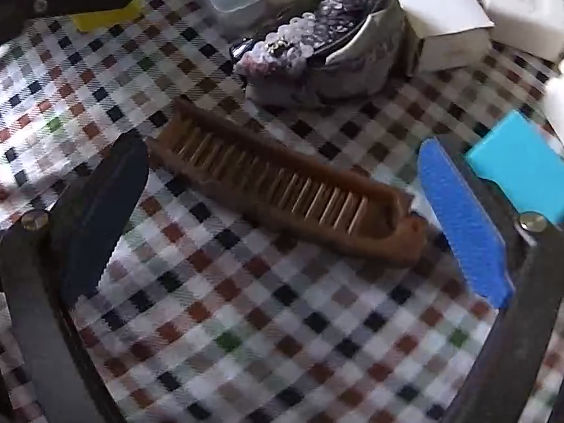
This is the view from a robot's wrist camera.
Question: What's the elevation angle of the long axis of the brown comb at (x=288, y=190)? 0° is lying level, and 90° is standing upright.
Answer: 2 degrees

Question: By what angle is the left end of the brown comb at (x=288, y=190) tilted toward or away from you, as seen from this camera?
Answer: away by 9 degrees

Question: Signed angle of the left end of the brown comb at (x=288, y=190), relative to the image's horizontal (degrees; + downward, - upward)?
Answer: -23

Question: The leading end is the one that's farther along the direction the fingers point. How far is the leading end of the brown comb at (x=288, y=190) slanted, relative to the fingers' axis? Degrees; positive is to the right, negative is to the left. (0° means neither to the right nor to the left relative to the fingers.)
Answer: -67

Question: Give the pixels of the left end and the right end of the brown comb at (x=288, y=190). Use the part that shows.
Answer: (x=156, y=125) and (x=426, y=242)

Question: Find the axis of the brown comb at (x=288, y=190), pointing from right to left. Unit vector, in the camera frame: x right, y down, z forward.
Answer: x=-0.90, y=-0.42, z=0.14

